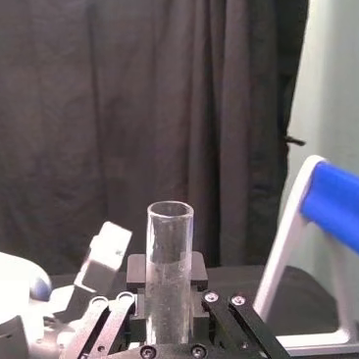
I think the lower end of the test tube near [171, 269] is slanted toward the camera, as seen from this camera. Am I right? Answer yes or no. No
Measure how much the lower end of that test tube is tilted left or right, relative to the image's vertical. 3° left
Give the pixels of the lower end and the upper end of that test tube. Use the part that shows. [167, 345] and [174, 202]
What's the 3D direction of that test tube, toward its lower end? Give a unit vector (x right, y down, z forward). [-0.05, 0.99, 0.16]
